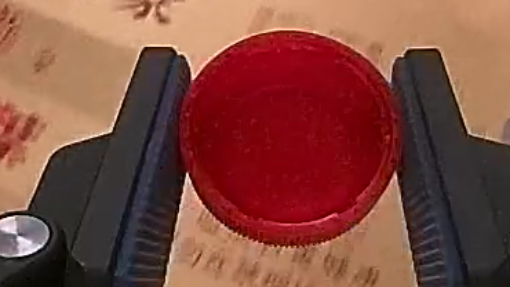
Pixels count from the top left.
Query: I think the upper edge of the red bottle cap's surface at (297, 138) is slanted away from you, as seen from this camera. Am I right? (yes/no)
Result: yes
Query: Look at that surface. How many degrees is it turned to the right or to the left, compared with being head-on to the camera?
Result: 0 degrees
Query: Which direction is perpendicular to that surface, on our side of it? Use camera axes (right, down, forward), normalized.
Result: x=-0.05, y=-0.18, z=-0.98
